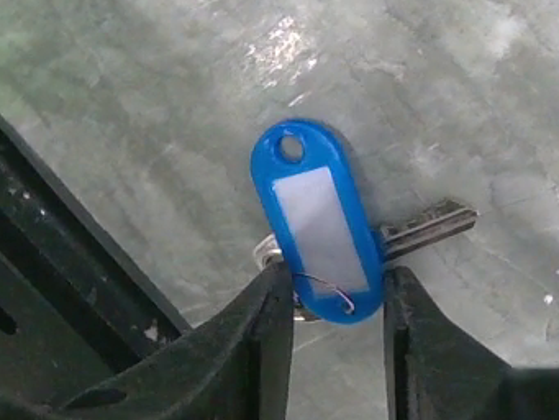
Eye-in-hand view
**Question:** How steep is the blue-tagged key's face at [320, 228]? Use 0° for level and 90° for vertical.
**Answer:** 1 degree

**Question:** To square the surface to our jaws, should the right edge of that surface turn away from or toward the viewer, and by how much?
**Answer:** turn it away from the viewer by 9 degrees

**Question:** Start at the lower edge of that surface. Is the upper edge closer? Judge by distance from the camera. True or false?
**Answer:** true

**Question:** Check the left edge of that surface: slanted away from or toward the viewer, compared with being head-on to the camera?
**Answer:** away

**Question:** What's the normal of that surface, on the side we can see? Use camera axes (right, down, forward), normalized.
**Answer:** (-0.28, 0.41, -0.87)

